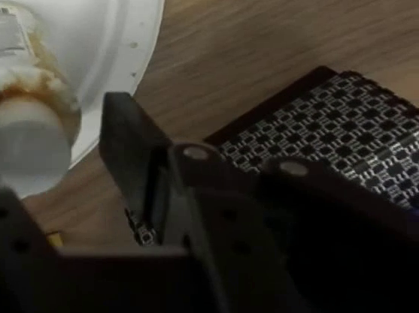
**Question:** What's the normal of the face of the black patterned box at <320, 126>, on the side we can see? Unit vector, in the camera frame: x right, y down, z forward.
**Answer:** (-0.43, -0.64, -0.64)

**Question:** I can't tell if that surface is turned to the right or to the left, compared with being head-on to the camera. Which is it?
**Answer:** To the left

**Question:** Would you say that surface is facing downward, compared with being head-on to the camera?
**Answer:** No

